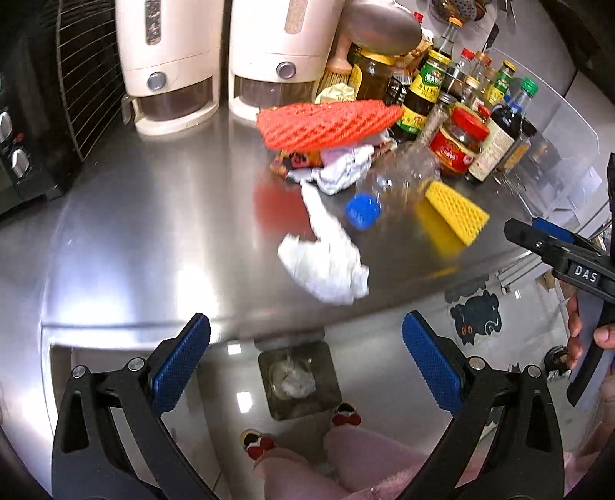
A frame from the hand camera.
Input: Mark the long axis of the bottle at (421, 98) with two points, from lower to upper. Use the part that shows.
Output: (400, 143) and (440, 53)
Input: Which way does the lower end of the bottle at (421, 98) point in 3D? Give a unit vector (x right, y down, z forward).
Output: (-0.18, 0.56, 0.81)
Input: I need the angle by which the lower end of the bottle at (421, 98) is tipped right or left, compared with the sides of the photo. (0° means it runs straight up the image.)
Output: 24 degrees left
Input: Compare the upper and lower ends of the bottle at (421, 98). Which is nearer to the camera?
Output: upper
